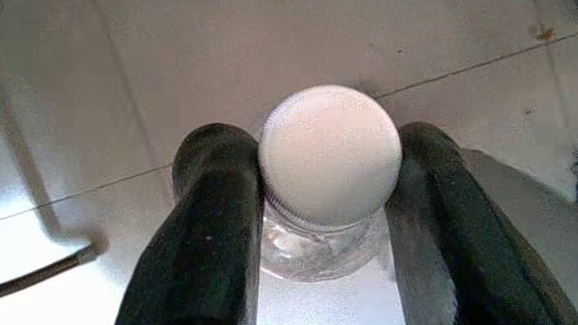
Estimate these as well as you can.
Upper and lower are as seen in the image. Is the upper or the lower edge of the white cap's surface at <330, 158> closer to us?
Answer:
lower
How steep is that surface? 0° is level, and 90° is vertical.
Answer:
22°
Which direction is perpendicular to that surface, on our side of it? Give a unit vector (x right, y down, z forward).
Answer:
(-0.01, -0.14, -0.99)
